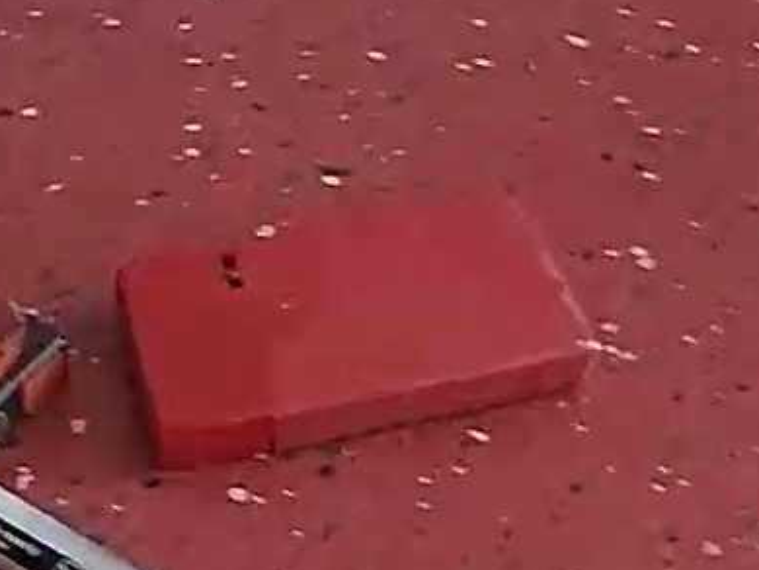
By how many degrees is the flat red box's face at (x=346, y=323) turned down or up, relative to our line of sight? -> 38 degrees up.
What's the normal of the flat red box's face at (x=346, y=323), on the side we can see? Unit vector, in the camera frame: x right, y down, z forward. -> (0.12, -0.64, -0.76)
